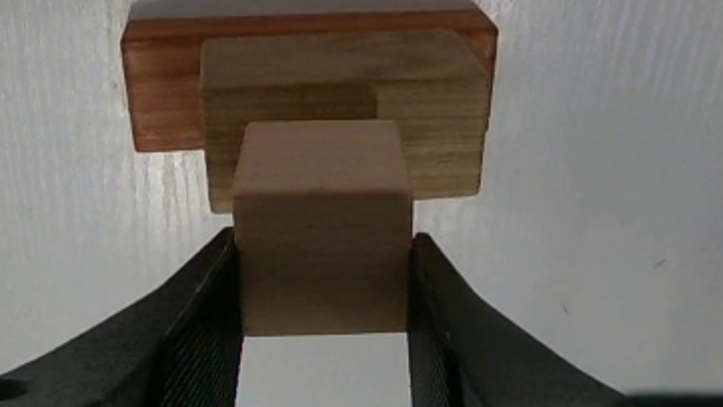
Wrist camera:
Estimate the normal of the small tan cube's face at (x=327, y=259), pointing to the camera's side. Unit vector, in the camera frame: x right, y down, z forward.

[0.07, 0.49, -0.87]

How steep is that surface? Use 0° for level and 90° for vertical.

5 deg

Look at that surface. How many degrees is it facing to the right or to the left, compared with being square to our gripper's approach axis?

right by 5 deg

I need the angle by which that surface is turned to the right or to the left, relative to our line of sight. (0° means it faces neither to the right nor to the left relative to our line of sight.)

right by 2 deg

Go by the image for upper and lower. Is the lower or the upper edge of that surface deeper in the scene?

lower

